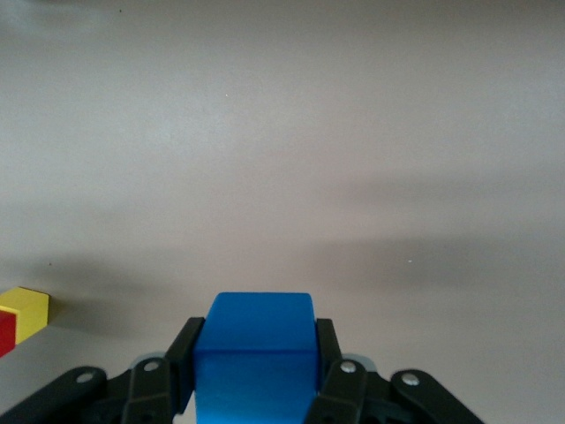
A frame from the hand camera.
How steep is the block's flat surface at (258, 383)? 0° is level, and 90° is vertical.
5 degrees
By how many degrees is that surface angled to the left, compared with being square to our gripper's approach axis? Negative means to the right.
1
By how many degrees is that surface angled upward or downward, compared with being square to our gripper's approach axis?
Downward by 4 degrees
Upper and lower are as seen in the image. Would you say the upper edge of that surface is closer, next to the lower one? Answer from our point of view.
Yep
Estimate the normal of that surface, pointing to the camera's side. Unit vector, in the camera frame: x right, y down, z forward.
(-0.01, 0.18, -0.98)
